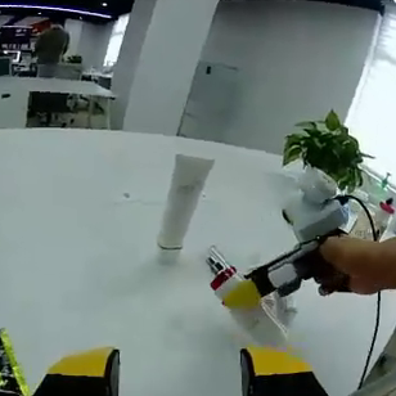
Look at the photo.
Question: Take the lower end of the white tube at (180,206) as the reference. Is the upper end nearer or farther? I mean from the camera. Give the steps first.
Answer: Ends: upper (195,155); lower (165,258)
Axis, lower to upper (right, down, forward): x=0.29, y=-0.89, z=-0.35
Result: Nearer.

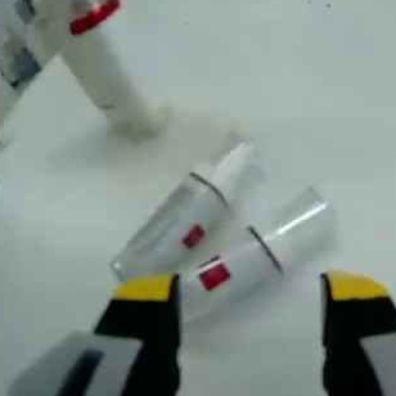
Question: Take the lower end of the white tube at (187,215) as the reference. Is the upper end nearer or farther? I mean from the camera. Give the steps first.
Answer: Ends: upper (252,147); lower (123,282)
Axis, lower to upper (right, down, forward): x=0.68, y=-0.70, z=0.24
Result: Farther.

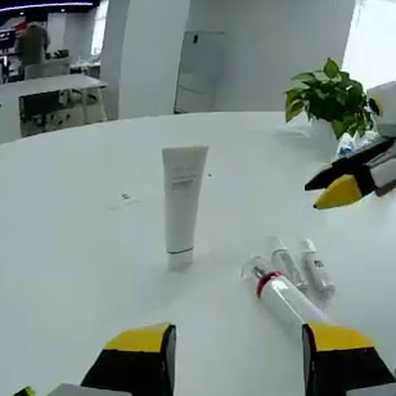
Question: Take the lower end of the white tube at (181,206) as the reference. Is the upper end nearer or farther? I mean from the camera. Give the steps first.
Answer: Ends: upper (185,144); lower (179,269)
Axis, lower to upper (right, down, forward): x=0.08, y=-0.88, z=-0.46
Result: Nearer.

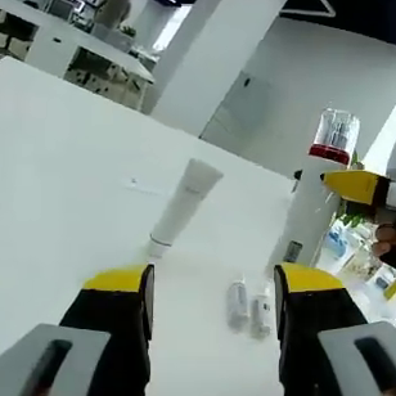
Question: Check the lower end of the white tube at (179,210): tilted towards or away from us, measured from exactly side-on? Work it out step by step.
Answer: Ends: lower (151,256); upper (208,164)
Axis, upper to lower (right, down, forward): x=-0.50, y=0.79, z=0.35
Result: Away.

